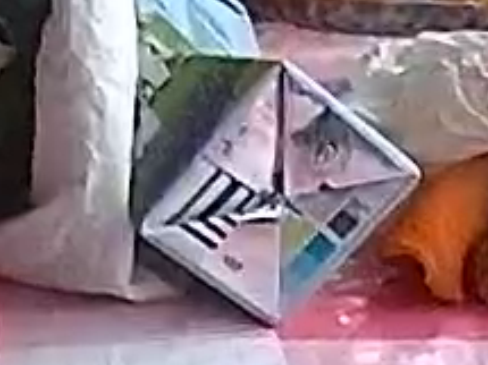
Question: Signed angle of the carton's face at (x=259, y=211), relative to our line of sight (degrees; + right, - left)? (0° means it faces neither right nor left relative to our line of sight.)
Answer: 20

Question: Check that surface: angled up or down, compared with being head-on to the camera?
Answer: Down.

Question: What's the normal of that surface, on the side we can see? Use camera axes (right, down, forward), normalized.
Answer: x=0.31, y=0.33, z=-0.89

